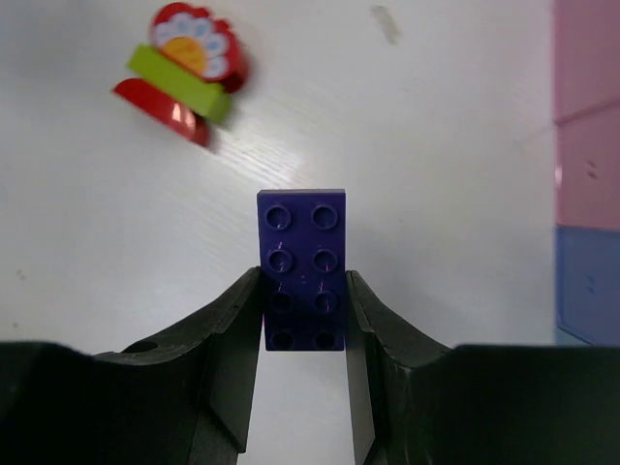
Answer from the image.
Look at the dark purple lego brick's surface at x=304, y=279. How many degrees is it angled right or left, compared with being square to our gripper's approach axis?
0°
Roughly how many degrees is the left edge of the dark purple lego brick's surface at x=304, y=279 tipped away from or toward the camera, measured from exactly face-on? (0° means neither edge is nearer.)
away from the camera by 2°
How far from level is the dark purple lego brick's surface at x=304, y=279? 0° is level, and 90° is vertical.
10°
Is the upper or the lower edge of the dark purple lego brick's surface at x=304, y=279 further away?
the lower edge
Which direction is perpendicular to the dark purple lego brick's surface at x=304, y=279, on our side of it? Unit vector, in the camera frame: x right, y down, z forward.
(-0.02, 0.23, -0.97)
